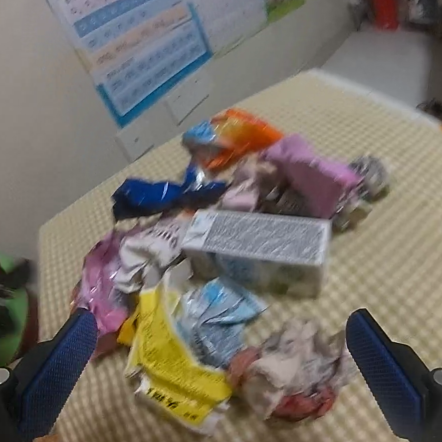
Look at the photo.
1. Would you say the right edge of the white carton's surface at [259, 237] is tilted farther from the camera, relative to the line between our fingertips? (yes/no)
No
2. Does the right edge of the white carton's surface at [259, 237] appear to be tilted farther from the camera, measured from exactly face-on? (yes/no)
No
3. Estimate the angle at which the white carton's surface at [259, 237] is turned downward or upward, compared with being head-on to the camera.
Upward by 34°
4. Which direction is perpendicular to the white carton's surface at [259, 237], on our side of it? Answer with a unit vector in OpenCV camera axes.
x=-0.31, y=-0.59, z=-0.74
